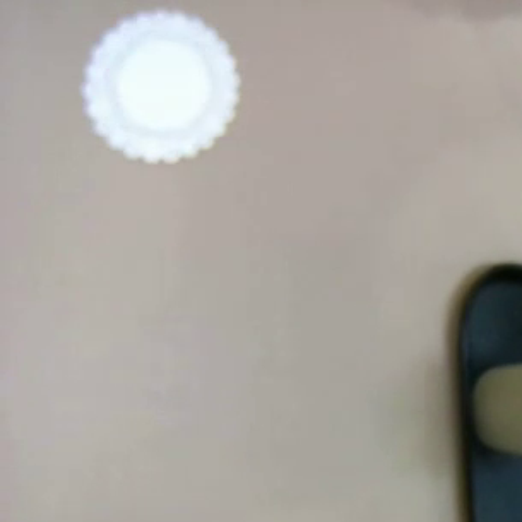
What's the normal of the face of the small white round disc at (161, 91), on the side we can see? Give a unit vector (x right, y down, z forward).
[0.42, -0.17, -0.89]
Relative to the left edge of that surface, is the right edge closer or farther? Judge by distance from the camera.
farther
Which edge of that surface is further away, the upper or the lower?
the upper edge
